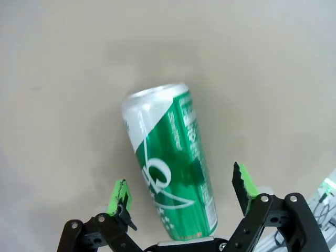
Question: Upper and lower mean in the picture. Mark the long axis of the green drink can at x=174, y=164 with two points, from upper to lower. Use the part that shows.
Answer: x=153, y=87 and x=195, y=240

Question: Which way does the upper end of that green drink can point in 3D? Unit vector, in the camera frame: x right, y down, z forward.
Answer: [-0.25, -0.94, -0.25]

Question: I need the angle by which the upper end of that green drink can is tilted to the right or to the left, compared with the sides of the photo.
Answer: 15 degrees left.

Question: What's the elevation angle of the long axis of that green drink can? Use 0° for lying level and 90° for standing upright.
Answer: 0 degrees.

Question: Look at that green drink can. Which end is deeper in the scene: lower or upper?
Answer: Lower.

